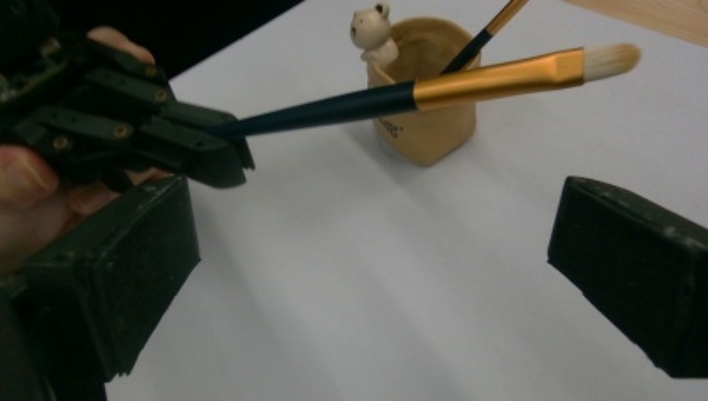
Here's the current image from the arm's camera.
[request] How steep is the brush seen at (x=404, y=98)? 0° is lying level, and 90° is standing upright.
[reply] 18°
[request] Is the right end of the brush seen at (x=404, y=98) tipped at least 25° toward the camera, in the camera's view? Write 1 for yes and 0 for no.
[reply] 1
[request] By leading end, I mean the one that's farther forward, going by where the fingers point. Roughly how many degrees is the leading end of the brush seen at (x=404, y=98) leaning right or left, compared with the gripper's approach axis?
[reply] 54° left
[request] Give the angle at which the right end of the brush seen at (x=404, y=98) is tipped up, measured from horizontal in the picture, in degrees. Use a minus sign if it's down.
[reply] 10
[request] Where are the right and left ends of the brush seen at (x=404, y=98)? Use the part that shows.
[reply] (x=640, y=56) and (x=211, y=134)
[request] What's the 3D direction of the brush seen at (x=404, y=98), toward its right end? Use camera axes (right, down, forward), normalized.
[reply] [0.80, 0.01, -0.60]
